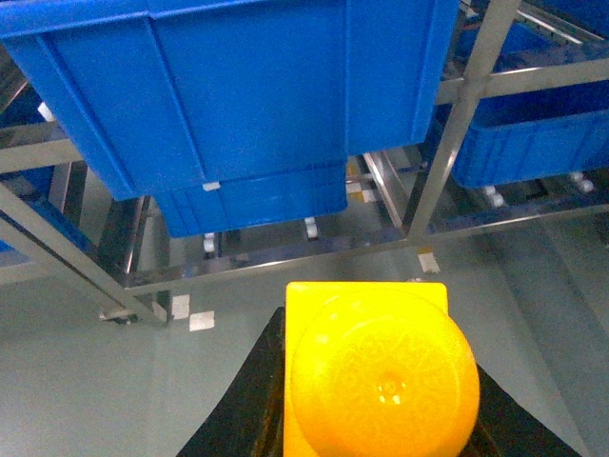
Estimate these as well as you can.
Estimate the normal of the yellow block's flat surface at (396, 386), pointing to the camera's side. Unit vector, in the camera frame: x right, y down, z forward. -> (-0.02, -0.35, -0.94)
